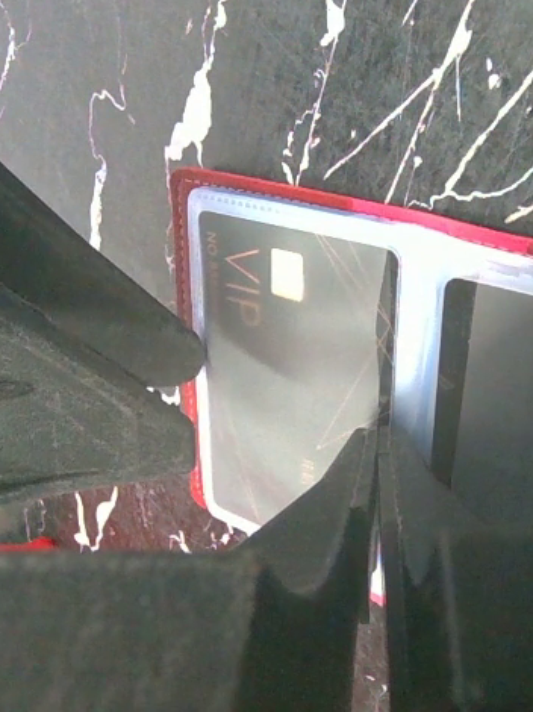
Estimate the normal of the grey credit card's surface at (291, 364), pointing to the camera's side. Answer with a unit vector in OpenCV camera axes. x=-0.63, y=0.32, z=-0.71
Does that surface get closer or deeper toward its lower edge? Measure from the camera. Deeper
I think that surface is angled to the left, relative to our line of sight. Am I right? Yes
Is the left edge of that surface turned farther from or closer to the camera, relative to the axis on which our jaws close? Farther
